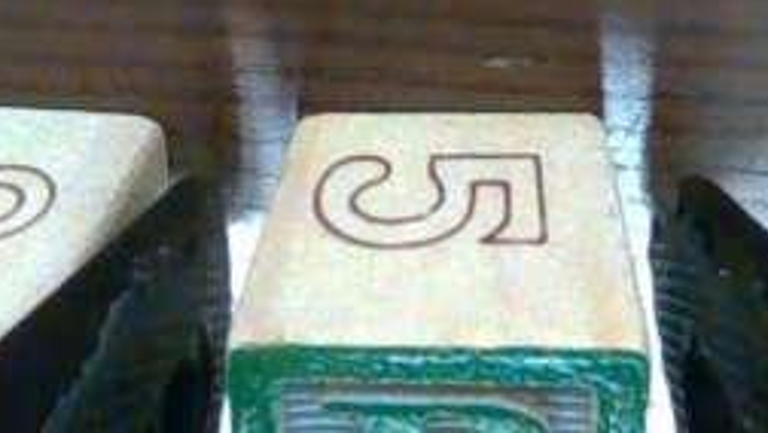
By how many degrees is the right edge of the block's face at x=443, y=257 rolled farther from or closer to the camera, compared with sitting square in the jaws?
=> 1° closer to the camera
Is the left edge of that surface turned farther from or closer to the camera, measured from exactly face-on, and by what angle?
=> 0°
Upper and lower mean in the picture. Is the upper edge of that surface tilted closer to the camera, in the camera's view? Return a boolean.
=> false
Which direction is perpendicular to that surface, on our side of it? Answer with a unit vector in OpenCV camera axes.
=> (-0.03, -0.77, -0.64)
